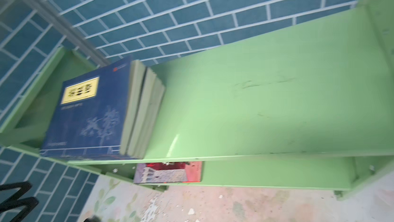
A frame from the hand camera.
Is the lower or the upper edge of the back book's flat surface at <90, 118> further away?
The upper edge

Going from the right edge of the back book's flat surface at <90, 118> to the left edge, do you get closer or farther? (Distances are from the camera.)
Farther

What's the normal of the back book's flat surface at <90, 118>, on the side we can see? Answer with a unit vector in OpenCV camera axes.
[-0.52, -0.38, -0.76]

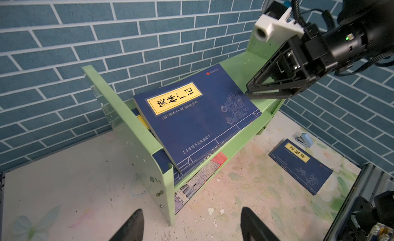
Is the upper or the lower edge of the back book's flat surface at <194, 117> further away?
The upper edge

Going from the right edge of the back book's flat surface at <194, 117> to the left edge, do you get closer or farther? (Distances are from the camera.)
Closer

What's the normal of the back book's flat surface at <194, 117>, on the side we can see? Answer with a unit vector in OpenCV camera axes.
[0.20, -0.59, -0.78]

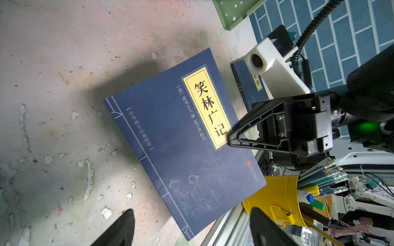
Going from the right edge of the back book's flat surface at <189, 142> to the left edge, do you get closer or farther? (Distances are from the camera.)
Closer

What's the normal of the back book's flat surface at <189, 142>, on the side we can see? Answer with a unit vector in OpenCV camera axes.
[0.32, -0.02, -0.95]

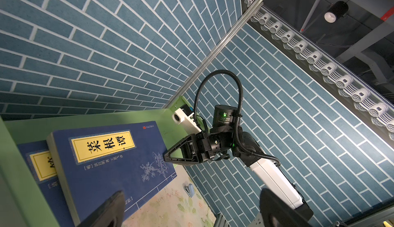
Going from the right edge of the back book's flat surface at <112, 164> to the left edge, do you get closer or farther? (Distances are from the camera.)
Closer

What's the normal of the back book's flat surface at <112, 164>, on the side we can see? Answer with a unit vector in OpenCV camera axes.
[0.82, -0.45, -0.35]

